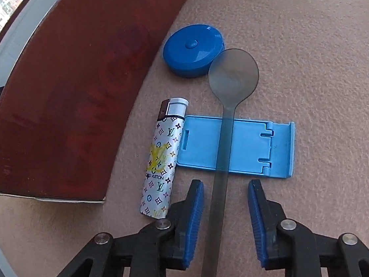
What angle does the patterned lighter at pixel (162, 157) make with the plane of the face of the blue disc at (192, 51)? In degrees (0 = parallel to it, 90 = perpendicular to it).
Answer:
0 degrees
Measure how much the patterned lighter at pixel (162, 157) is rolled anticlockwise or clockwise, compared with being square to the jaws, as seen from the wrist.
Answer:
10 degrees clockwise
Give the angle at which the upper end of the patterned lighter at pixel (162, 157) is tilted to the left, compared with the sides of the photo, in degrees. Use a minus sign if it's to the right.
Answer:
-11
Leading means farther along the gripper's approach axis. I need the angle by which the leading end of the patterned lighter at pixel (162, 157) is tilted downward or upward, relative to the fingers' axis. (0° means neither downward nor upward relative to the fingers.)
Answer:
60 degrees up
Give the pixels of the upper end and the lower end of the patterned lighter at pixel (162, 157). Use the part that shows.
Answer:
(176, 96) and (152, 217)
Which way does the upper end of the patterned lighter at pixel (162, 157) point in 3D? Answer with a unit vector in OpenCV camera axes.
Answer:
(0.19, -0.96, 0.20)
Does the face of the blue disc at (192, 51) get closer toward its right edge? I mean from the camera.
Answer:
Yes
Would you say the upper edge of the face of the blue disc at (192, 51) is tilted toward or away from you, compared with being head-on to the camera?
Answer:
Away
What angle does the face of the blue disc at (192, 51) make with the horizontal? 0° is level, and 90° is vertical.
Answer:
1 degree
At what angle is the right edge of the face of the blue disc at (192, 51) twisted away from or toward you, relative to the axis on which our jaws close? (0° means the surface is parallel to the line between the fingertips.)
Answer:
6 degrees toward
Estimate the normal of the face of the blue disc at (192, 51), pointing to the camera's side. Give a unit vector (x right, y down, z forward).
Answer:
(-0.29, -0.25, -0.92)
